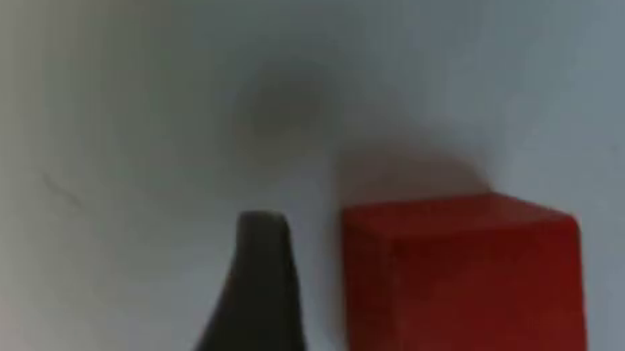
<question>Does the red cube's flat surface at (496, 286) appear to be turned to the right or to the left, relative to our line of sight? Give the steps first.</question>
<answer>Normal (right, down, forward): x=0.22, y=0.04, z=-0.97
Result: right</answer>
